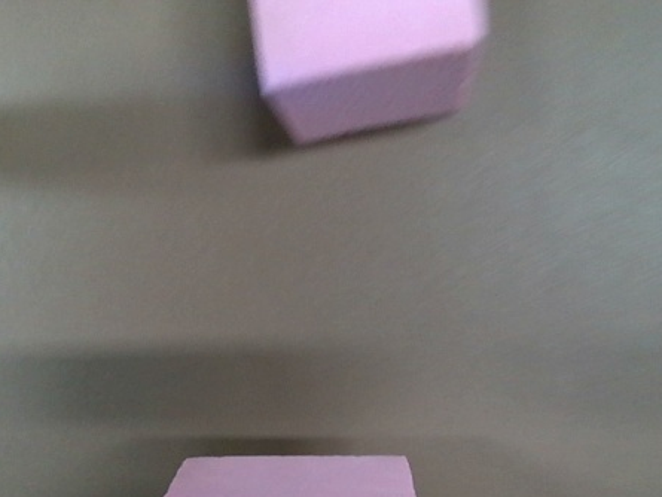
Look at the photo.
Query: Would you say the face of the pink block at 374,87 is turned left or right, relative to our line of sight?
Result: right
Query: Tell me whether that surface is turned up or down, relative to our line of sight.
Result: down
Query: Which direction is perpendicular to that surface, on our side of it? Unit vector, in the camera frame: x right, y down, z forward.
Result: (0.17, 0.98, -0.12)
